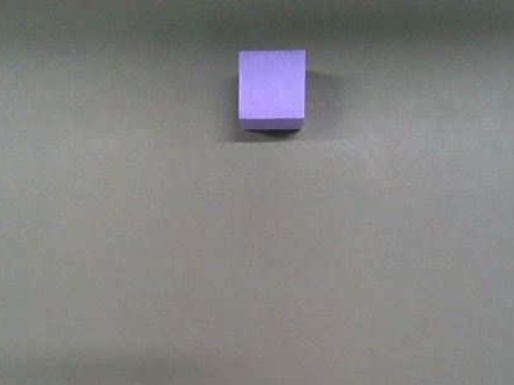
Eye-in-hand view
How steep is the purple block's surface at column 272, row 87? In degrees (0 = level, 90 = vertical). 3°
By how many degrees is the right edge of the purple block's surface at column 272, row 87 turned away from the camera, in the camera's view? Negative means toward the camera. 2
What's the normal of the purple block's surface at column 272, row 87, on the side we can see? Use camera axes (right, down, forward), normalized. x=0.00, y=-0.02, z=-1.00
